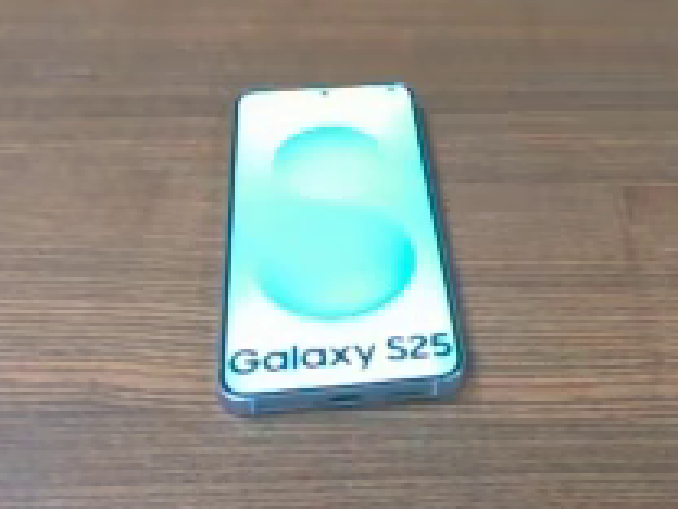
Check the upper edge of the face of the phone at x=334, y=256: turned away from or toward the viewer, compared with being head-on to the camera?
away
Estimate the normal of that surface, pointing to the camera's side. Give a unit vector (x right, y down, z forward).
(-0.03, -0.74, -0.68)
